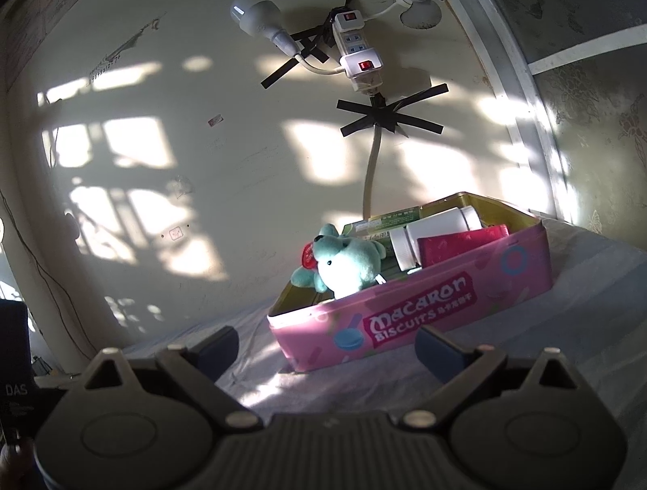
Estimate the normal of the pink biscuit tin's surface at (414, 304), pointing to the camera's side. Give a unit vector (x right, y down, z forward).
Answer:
[-0.16, 0.27, -0.95]
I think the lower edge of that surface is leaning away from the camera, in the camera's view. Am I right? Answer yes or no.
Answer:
Yes
